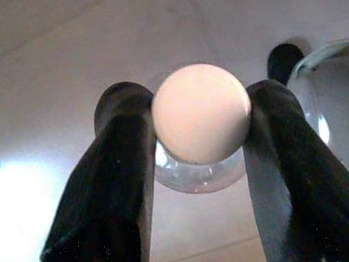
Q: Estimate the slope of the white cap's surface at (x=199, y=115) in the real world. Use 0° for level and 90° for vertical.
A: 22 degrees
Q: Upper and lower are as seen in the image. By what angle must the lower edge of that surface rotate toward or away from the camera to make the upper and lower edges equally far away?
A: turn it away from the camera by 6 degrees
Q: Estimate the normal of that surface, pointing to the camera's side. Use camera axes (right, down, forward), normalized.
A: x=-0.05, y=-0.05, z=-1.00
